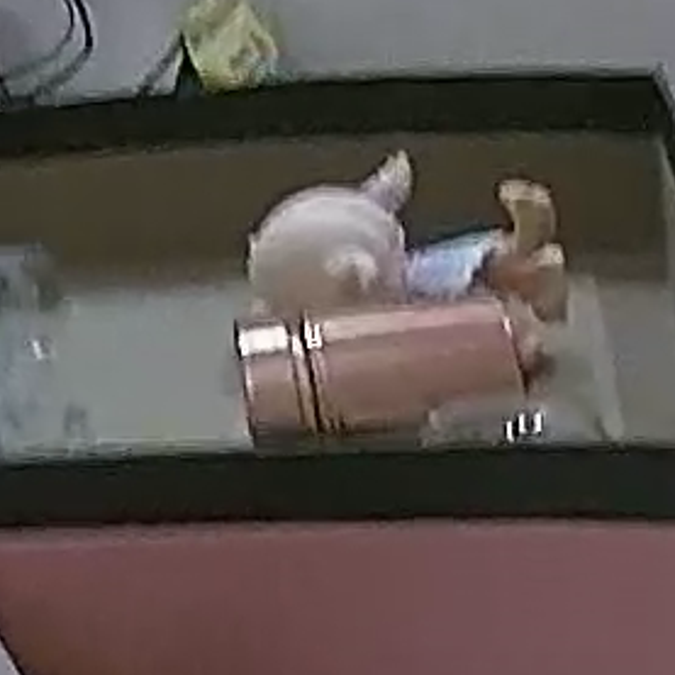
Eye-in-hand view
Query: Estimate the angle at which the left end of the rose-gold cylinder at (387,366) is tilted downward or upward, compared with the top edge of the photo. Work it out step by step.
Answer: Ends: left (242,393); right (532,342)
Result: down by 10 degrees
